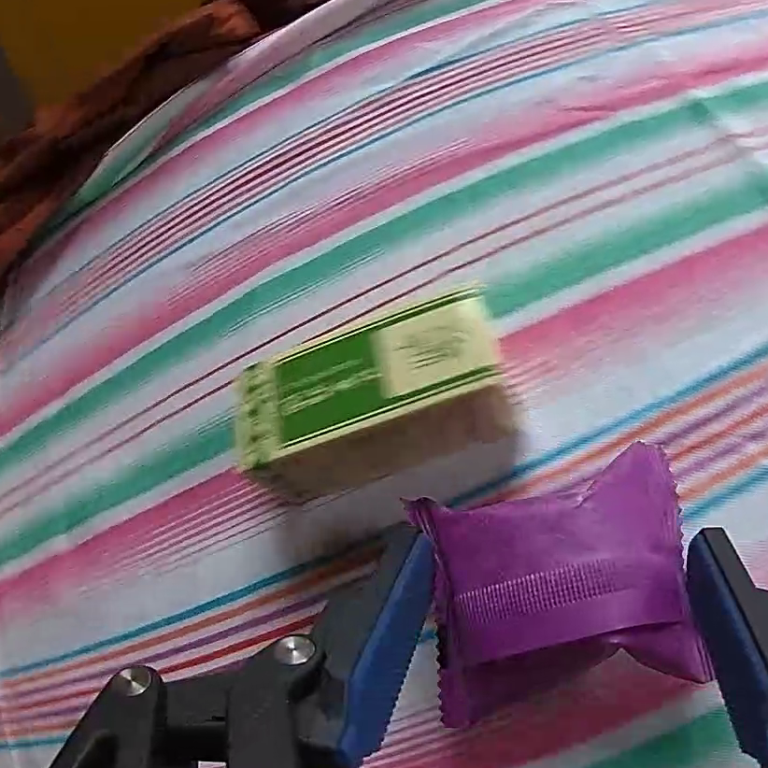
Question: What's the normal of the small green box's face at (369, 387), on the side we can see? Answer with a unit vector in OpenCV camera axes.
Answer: x=-0.37, y=-0.40, z=-0.84

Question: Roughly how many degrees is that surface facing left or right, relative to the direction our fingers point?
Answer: left by 8°

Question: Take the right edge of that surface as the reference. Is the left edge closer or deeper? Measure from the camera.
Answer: deeper

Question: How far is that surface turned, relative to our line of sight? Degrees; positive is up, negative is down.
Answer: 25

